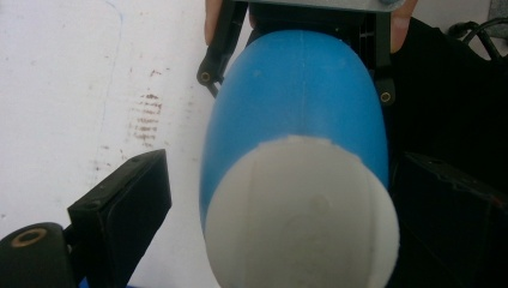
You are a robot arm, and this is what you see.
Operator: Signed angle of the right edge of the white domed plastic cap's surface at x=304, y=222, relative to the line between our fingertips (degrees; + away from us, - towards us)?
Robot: -3
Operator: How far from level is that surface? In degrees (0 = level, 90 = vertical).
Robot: 4°
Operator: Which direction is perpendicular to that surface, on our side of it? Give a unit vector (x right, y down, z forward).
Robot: [-0.06, 0.05, -1.00]
